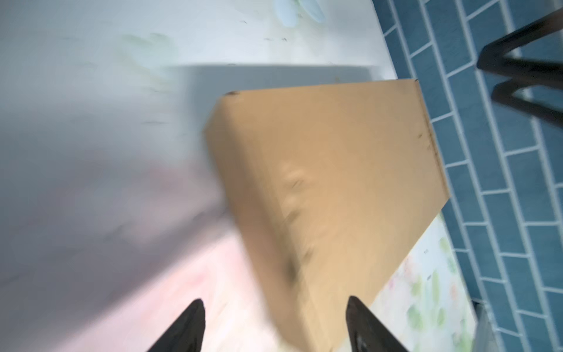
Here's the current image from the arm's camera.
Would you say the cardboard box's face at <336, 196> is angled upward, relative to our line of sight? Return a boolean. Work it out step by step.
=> Normal (right, down, forward): (0.58, -0.20, -0.79)
Result: True
